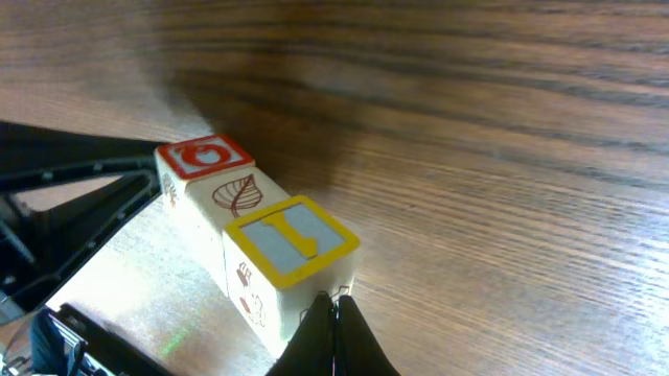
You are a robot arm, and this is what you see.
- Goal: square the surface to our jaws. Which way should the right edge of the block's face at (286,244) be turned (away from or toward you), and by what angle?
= Turn it 4 degrees toward me.
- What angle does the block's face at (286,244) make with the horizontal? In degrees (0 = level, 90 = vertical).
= 86 degrees.
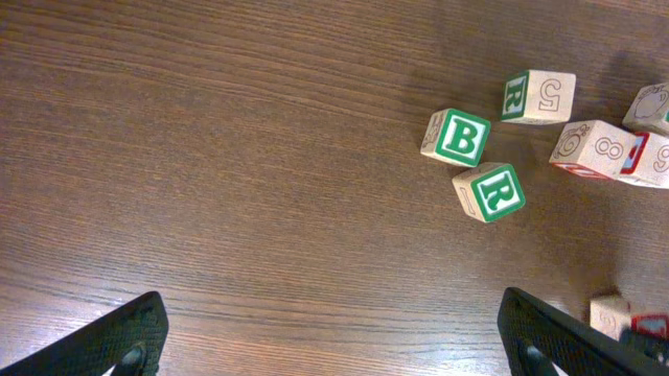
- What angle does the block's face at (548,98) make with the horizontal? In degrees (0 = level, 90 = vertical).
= 1 degree.
